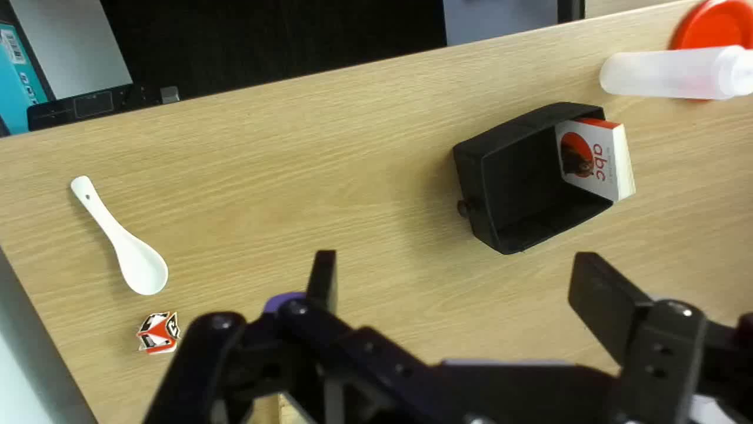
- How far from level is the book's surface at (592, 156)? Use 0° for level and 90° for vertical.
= 89 degrees
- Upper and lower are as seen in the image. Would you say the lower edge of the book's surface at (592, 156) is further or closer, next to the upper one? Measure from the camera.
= further
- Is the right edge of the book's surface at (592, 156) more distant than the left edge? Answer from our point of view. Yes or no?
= no
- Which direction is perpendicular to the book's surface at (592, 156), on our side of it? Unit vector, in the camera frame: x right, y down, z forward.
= [-0.92, 0.38, -0.10]
